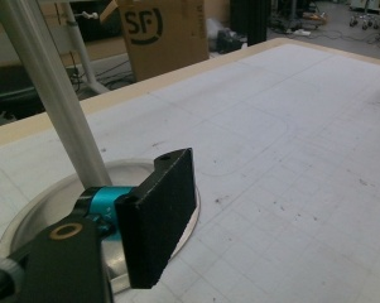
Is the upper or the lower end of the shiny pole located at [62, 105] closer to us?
the upper end
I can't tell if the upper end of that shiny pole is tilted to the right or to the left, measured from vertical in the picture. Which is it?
to the left
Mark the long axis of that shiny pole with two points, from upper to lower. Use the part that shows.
[14, 0] and [98, 188]
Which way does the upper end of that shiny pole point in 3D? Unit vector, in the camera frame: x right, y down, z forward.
x=-0.12, y=-0.81, z=-0.58
